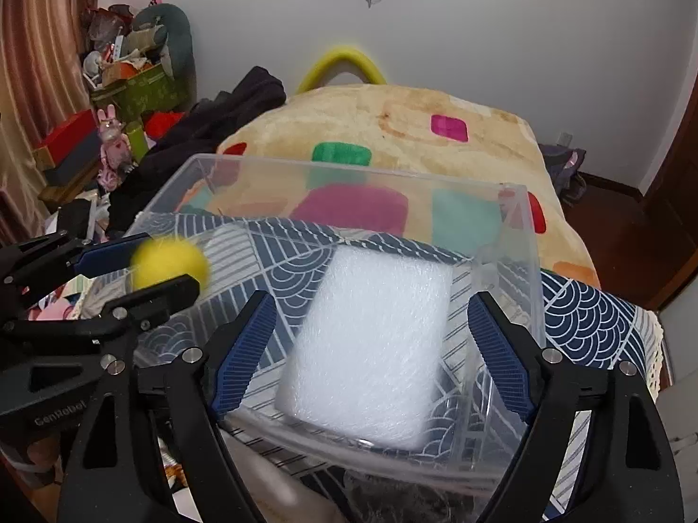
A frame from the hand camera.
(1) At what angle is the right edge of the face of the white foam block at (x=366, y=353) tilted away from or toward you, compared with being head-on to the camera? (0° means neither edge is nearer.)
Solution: 5° toward
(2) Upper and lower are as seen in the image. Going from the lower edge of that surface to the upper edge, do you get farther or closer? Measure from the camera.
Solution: farther
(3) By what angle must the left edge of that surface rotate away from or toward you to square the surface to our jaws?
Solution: turn it 4° toward me
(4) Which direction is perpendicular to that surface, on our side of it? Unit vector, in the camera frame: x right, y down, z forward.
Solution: x=-0.12, y=-0.56, z=-0.82
